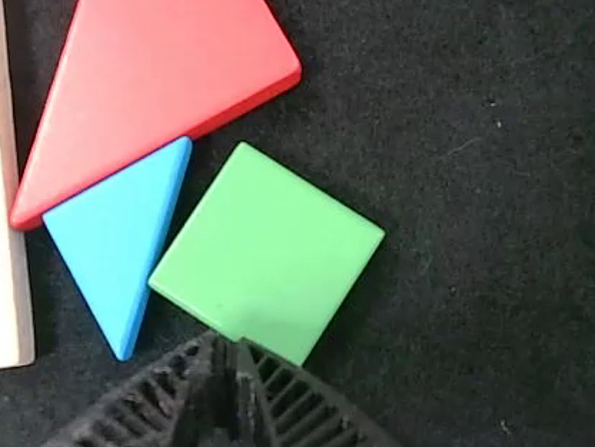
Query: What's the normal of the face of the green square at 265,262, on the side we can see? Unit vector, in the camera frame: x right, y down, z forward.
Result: x=0.02, y=-0.16, z=-0.99
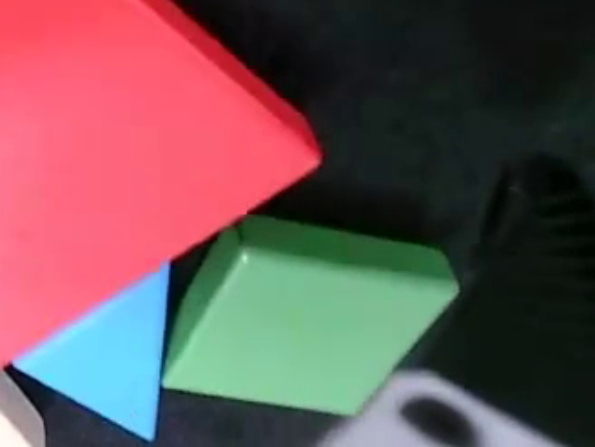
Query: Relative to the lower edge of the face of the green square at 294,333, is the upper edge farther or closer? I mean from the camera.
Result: closer
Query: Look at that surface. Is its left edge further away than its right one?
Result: nope
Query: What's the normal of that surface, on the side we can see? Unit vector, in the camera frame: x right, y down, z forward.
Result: x=0.24, y=0.73, z=-0.64
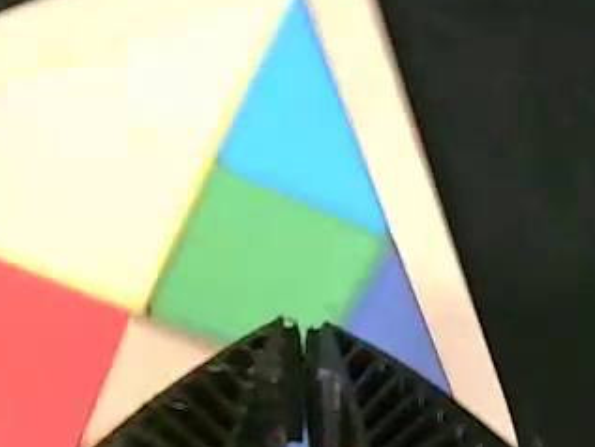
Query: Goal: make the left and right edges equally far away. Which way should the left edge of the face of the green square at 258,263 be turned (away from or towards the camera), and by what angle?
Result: turn it 5° towards the camera
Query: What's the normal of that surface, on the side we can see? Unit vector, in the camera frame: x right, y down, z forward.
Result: x=-0.03, y=0.41, z=-0.91
